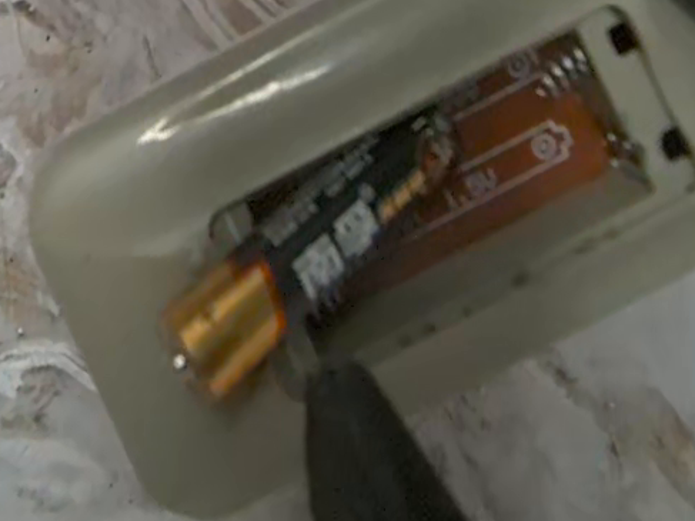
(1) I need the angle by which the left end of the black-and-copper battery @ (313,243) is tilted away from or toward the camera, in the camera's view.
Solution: Toward by 2°.
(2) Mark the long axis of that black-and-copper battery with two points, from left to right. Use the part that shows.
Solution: (178,373) and (444,118)
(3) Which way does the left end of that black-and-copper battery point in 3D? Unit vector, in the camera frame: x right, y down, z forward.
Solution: (-0.75, 0.66, -0.05)
